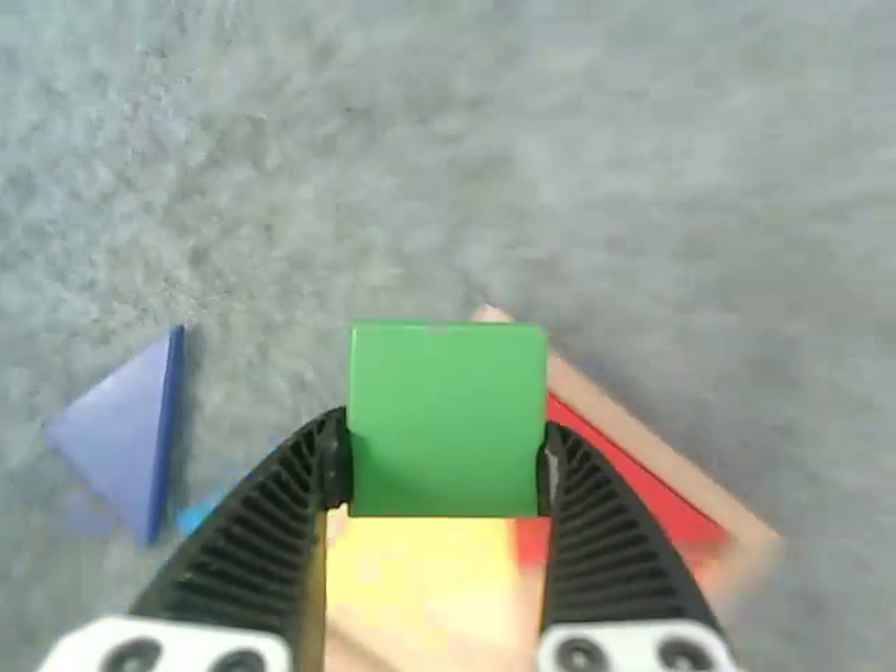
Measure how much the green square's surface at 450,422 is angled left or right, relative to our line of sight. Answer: 7 degrees right.
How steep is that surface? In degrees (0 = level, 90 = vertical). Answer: 7 degrees.
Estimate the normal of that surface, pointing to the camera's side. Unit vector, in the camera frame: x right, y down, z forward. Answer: (0.12, -0.05, -0.99)
